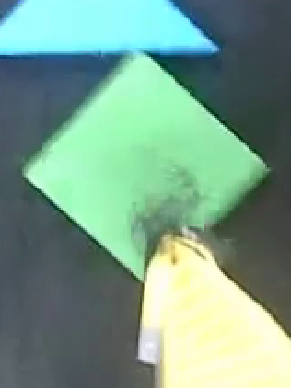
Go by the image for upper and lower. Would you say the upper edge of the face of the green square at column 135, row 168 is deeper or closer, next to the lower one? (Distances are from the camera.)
closer

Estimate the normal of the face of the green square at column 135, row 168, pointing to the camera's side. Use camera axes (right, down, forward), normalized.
x=0.06, y=0.23, z=-0.97

